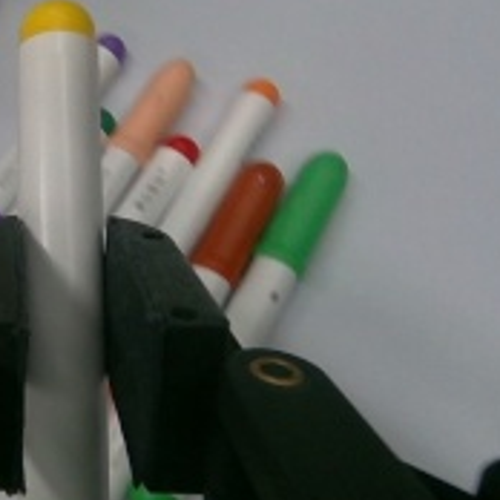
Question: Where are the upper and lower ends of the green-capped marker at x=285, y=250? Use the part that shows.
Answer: x=333, y=153 and x=238, y=342

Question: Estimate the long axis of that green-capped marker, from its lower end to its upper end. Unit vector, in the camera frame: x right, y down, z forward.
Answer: (0.41, -0.83, 0.39)

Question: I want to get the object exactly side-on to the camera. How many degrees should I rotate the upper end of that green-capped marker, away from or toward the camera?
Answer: Turn it toward the camera by 25°.

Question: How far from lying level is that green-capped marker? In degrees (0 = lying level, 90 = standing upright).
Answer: 1°.

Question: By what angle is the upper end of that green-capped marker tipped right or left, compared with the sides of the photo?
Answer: Right by 27°.

